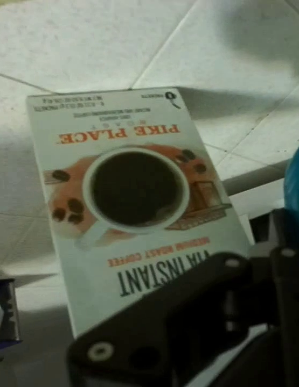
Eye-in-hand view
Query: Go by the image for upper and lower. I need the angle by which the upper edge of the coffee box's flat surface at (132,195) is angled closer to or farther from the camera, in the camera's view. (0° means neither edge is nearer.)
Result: 34 degrees farther
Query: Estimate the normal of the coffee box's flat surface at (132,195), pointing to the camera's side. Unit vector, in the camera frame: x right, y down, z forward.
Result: (0.10, -0.56, -0.82)
